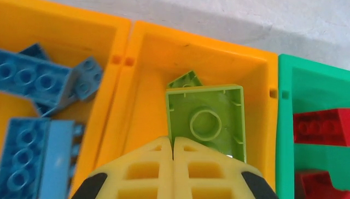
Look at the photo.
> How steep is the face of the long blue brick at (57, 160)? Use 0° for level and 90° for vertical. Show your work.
Normal (right, down, forward): (0.23, -0.14, -0.96)
Up: (0.16, -0.16, -0.97)
Result: 4 degrees.
